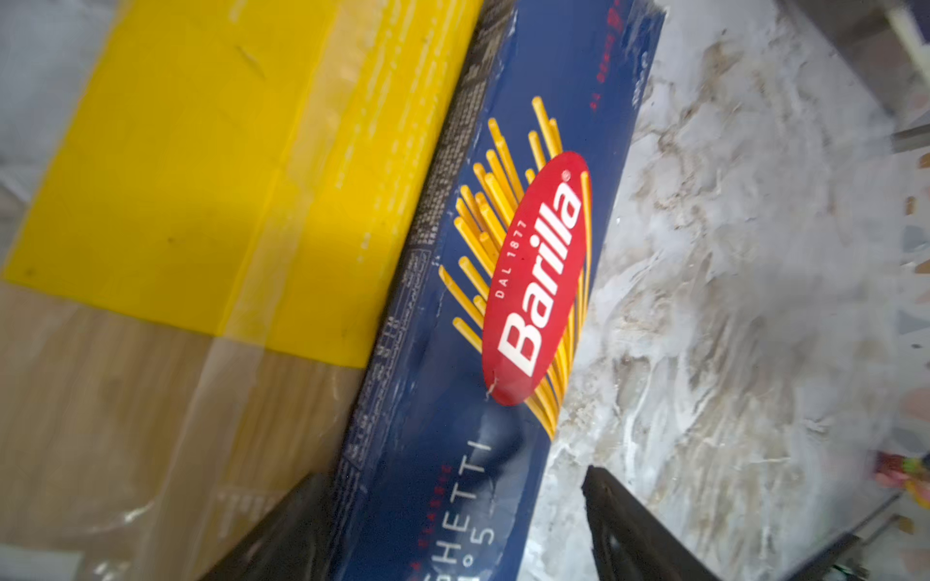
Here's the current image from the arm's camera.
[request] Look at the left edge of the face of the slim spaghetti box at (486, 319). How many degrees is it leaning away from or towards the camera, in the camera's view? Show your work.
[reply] Normal (right, down, forward): (0.42, -0.02, -0.91)
Result: 29° towards
